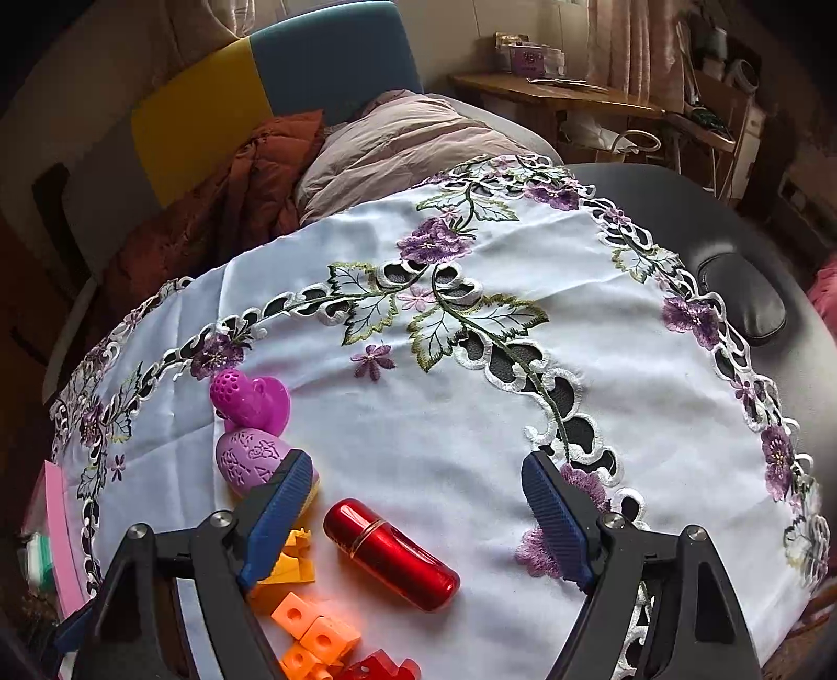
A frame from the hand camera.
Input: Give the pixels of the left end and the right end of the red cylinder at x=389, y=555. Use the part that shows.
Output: x=333, y=506 and x=449, y=599
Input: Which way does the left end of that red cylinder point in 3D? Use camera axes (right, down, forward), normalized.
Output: [-0.78, -0.44, 0.45]
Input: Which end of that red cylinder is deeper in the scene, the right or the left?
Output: the left end
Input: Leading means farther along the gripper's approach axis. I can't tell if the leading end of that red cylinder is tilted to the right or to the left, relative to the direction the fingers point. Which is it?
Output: to the left
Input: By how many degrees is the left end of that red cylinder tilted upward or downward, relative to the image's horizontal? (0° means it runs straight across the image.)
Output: upward by 39°
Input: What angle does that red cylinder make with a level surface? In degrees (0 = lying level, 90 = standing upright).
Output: 1°
